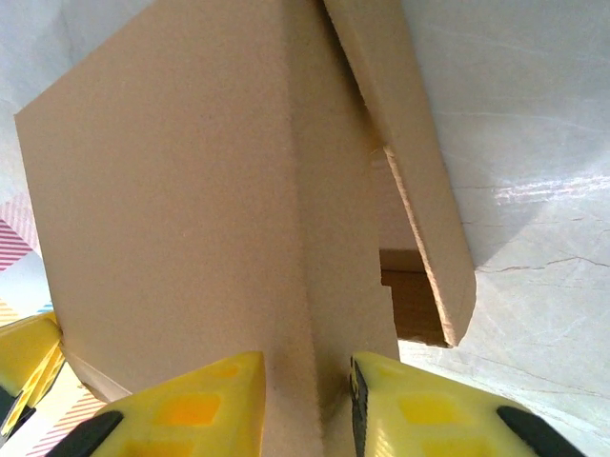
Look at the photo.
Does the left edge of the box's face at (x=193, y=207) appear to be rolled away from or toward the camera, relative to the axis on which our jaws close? away from the camera
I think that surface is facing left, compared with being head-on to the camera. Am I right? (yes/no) yes
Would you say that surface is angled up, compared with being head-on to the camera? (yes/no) no
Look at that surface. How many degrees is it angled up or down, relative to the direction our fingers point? 13° up
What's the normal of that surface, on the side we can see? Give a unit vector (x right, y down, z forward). [-0.65, 0.18, -0.74]
